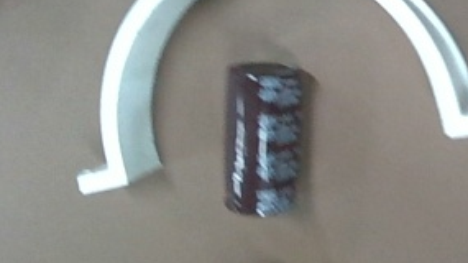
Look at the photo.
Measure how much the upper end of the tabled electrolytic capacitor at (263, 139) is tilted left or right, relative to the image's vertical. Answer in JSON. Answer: {"direction": "right", "degrees": 3}
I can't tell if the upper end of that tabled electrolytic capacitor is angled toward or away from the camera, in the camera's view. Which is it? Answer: toward
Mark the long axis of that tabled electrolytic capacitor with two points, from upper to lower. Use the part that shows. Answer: (266, 63) and (259, 216)
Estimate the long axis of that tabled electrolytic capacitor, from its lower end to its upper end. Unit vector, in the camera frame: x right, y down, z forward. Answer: [0.02, -0.95, -0.30]
